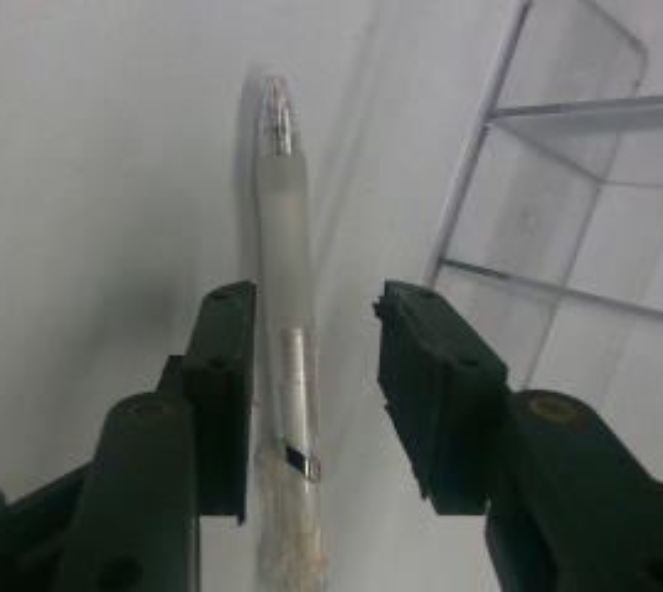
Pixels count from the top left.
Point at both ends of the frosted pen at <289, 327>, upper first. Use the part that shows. <279, 77> and <299, 591>
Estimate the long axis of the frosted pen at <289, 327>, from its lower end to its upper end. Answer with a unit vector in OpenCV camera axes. (-0.01, -0.96, -0.29)
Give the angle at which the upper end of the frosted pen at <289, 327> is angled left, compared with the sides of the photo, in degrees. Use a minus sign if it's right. 2
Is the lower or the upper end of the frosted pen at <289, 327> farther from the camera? The lower end.
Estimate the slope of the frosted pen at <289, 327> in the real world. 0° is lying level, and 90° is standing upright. 0°.
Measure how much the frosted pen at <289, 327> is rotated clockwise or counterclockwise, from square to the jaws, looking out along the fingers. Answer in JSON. {"direction": "counterclockwise", "degrees": 3}
